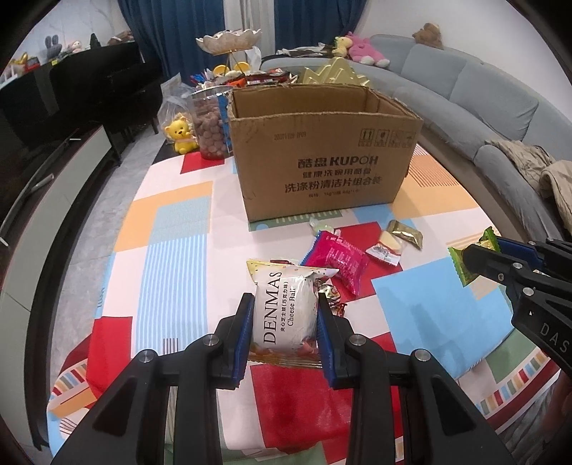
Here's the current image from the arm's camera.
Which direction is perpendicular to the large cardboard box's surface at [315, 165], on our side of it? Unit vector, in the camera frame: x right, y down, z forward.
(0.18, 0.78, -0.61)
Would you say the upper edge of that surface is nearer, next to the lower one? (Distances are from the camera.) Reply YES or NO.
YES
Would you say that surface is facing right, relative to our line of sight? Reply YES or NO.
YES
